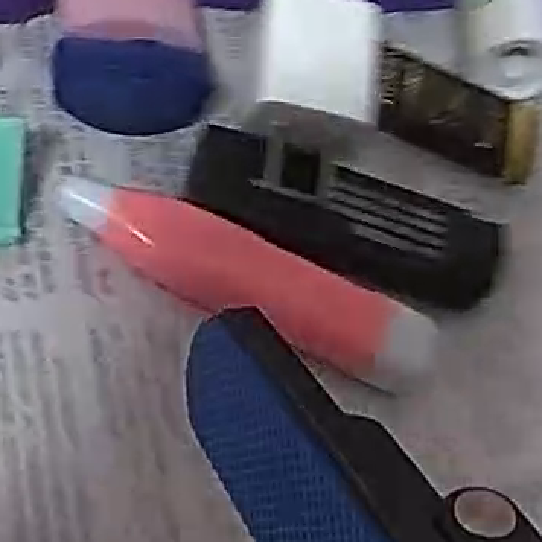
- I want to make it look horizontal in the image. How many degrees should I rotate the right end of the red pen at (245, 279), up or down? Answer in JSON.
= {"turn": "up", "degrees": 26}
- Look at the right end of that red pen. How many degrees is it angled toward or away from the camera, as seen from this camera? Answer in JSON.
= {"direction": "away", "degrees": 7}
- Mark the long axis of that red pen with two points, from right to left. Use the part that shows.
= (430, 368) and (58, 188)
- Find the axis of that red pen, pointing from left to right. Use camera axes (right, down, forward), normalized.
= x=0.89, y=0.43, z=0.13
